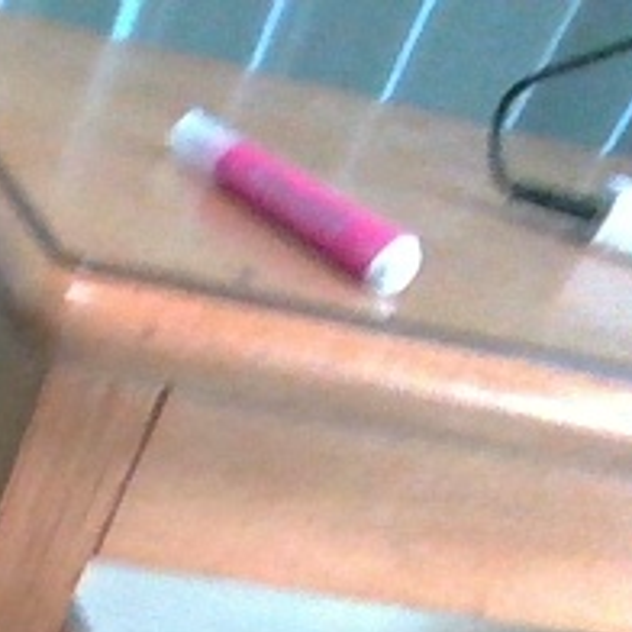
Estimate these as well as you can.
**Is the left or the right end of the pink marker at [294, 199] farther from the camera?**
left

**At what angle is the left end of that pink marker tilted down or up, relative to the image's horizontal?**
33 degrees up

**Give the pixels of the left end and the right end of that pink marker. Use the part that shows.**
[176, 123] and [413, 277]

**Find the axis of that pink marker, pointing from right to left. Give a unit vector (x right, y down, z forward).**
(-0.52, -0.42, 0.74)

